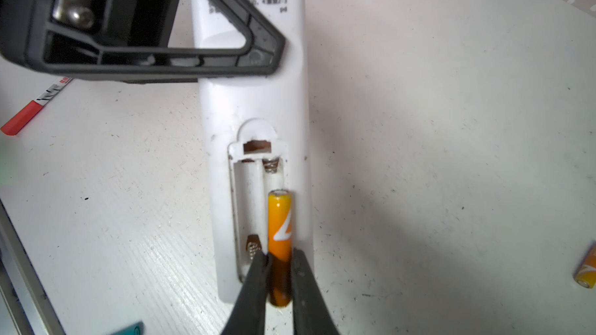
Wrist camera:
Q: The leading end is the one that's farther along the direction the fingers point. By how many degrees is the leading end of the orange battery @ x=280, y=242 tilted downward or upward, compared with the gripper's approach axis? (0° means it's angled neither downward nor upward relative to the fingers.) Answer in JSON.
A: {"direction": "up", "degrees": 61}
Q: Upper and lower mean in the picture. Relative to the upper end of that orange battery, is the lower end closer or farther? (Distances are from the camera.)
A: farther
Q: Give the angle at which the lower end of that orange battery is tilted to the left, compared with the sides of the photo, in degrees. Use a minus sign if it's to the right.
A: -1
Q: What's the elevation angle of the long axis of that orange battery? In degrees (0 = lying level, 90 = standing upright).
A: 20 degrees
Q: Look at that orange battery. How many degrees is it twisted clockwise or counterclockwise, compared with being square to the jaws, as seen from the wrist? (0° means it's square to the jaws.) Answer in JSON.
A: {"direction": "CCW", "degrees": 1}
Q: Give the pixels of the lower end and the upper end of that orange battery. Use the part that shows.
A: x=281, y=306 and x=279, y=189
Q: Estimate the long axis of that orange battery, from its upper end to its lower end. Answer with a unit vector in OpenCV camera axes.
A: [0.01, 0.99, 0.11]
